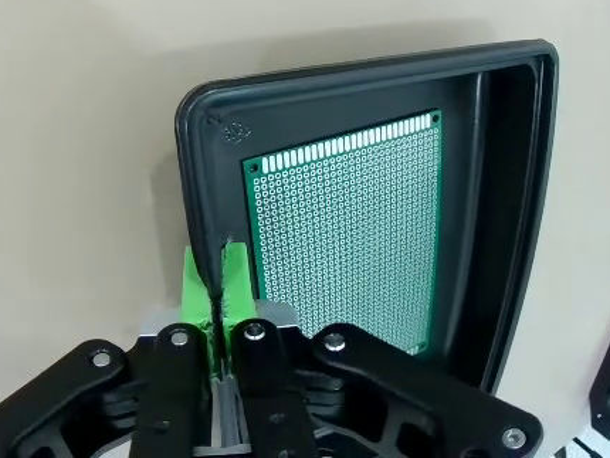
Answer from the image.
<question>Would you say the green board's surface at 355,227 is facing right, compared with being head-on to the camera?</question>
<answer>yes</answer>
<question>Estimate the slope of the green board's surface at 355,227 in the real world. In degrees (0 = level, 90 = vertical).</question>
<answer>2 degrees</answer>
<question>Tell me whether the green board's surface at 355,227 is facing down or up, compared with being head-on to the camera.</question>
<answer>down</answer>
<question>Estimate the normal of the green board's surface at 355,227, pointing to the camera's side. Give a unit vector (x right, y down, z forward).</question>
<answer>x=0.43, y=0.44, z=-0.79</answer>
